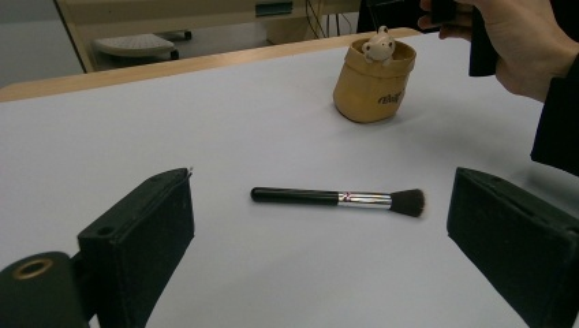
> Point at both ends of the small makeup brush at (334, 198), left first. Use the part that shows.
(251, 194) and (424, 203)
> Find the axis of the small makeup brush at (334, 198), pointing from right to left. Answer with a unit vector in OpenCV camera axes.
[-1.00, -0.05, 0.00]
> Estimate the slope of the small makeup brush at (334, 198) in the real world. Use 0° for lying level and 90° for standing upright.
2°.
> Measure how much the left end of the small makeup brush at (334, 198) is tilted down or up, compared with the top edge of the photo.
3° up.
